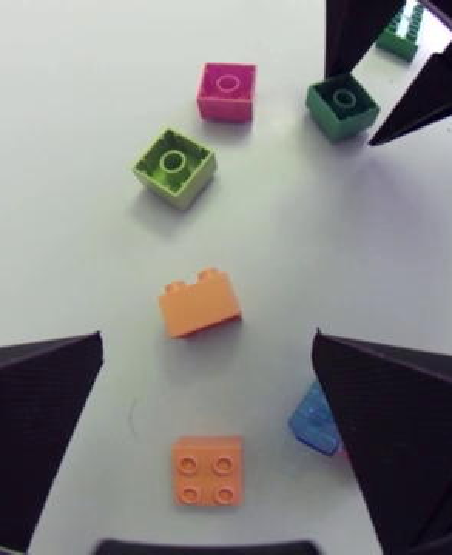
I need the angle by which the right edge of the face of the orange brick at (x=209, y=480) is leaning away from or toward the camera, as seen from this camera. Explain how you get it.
Normal (right, down, forward): x=-0.02, y=-0.22, z=-0.97
Result: 4 degrees toward

